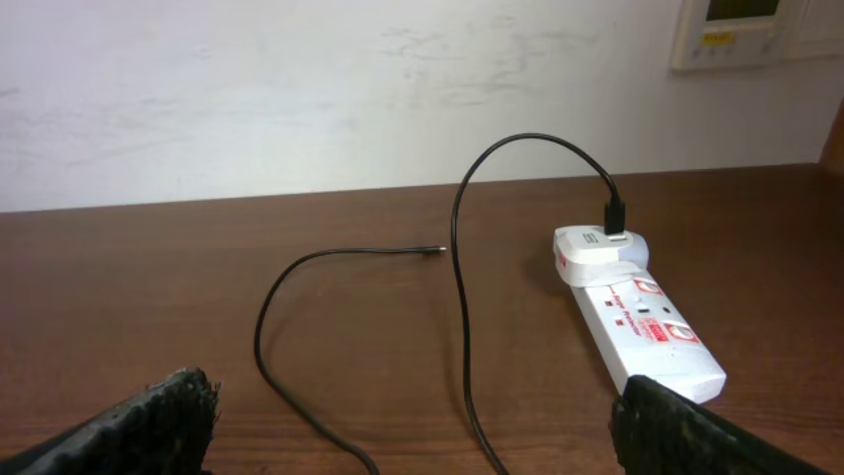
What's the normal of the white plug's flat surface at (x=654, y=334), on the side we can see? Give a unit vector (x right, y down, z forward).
(-0.08, -0.85, -0.52)
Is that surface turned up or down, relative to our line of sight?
up
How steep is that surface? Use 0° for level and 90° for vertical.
2 degrees
